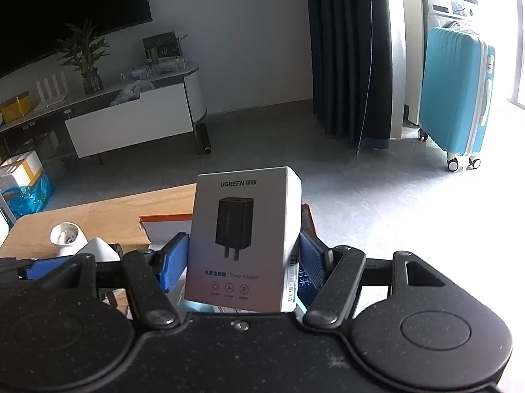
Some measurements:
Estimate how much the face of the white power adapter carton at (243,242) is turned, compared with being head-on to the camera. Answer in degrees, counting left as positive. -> 24
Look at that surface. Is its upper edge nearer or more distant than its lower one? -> More distant.
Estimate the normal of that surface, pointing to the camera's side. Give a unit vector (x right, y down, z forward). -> [-0.34, -0.30, -0.89]
